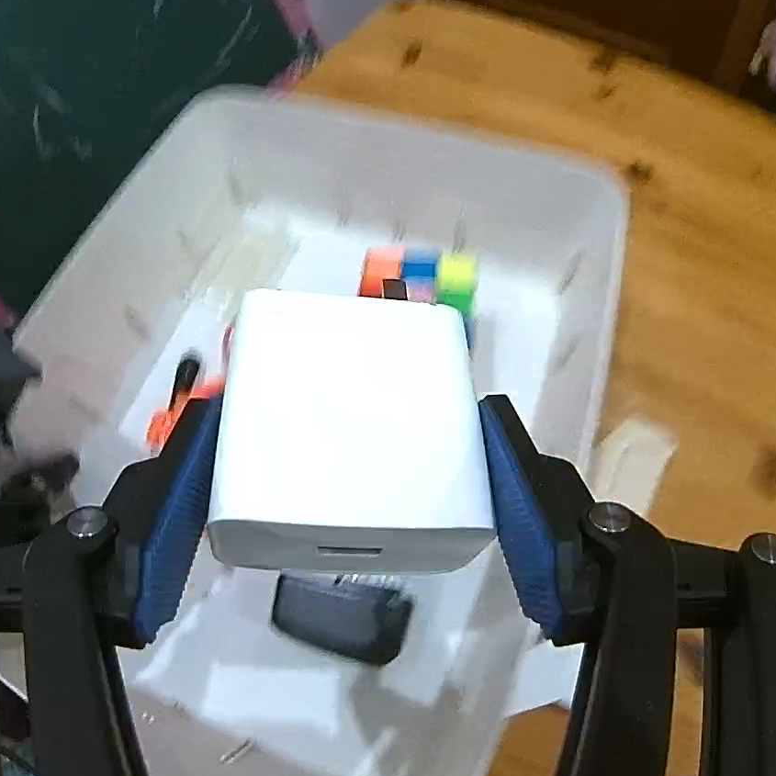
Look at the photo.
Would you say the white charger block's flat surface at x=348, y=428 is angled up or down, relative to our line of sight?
Up
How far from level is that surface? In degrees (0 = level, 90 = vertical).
13°
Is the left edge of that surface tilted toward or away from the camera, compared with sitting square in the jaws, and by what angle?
Toward the camera by 6°
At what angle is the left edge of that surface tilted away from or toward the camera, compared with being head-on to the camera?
Toward the camera by 7°
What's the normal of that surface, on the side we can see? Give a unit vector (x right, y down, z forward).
[0.17, -0.51, -0.84]
